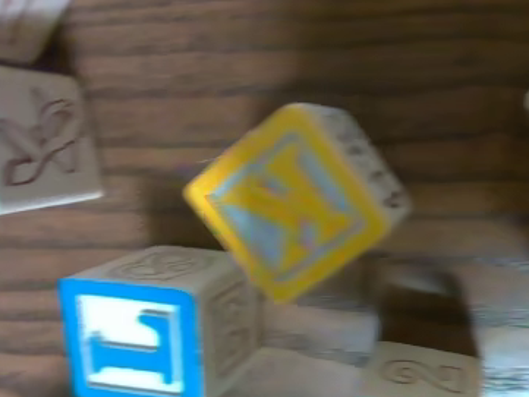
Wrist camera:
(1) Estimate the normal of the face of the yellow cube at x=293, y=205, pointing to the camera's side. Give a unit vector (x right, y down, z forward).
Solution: (-0.40, 0.14, -0.90)
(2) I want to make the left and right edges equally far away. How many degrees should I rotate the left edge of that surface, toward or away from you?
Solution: turn it toward me by 21°
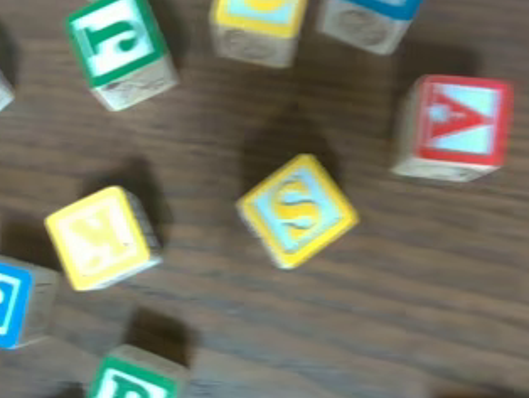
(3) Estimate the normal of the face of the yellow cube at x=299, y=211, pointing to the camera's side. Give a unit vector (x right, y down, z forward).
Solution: (0.02, -0.13, -0.99)
